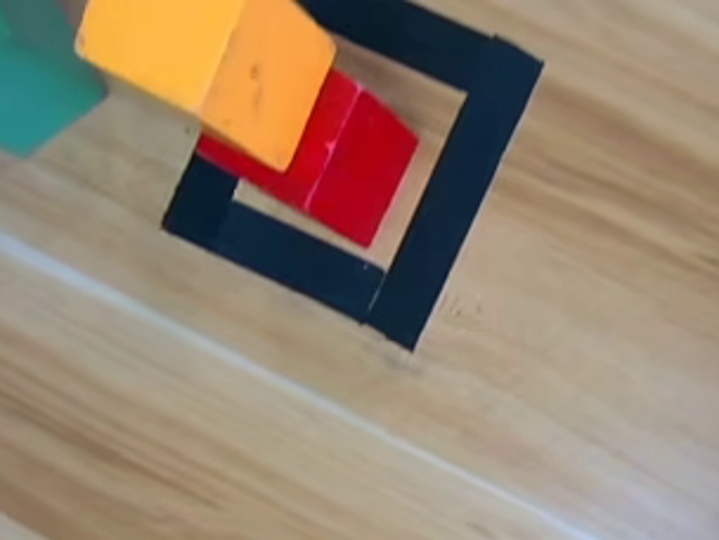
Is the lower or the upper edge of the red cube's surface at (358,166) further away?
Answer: lower
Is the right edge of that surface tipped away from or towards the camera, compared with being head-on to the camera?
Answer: away
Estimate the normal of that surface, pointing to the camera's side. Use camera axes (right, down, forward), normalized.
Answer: x=0.78, y=0.38, z=-0.49
